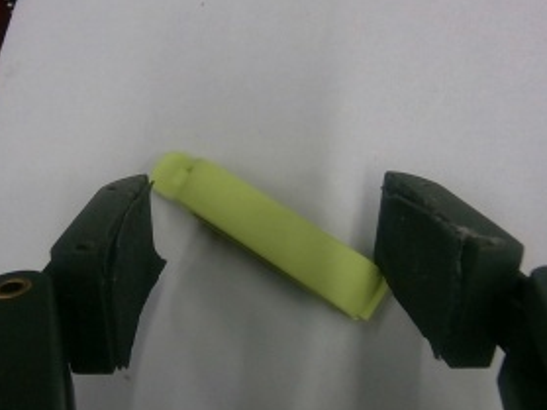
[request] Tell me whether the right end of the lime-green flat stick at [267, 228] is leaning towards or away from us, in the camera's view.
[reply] towards us
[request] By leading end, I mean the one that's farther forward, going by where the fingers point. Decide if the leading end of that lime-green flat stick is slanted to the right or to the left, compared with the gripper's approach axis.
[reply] to the left
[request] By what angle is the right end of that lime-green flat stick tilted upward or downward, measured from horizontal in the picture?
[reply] downward by 33 degrees
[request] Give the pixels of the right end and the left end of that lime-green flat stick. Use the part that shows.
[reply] [380, 302] and [160, 158]
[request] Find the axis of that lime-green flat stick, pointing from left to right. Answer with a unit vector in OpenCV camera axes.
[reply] x=0.83, y=0.53, z=-0.18
